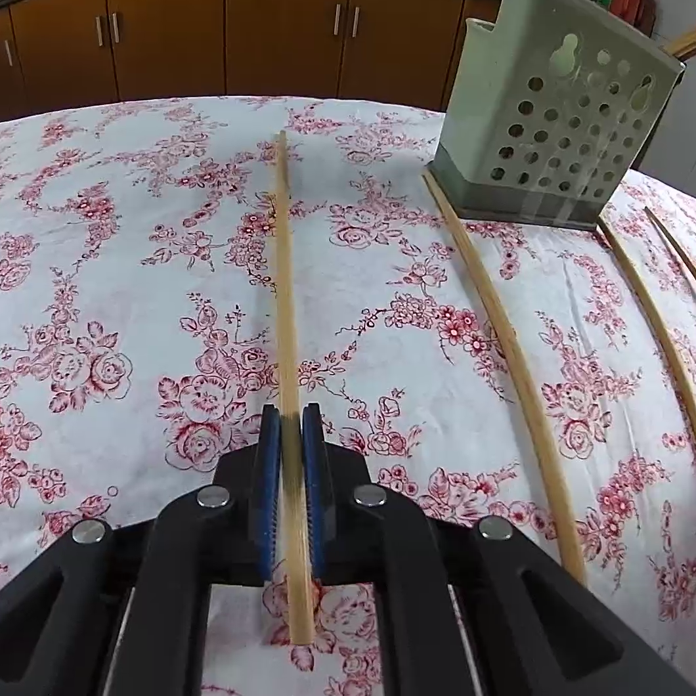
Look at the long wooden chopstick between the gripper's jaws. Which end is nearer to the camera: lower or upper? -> The lower end.
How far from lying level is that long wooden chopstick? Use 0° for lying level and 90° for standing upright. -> 1°.
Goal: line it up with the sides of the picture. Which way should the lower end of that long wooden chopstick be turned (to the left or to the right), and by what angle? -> Turn it 2° to the left.
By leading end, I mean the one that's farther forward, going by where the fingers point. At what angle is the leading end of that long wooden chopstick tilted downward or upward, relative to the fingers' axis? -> 38° upward.
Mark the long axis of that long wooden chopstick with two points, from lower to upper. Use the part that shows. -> [299, 646] and [279, 130]
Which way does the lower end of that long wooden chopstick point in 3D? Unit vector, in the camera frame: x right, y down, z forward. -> (0.12, 0.85, -0.52)
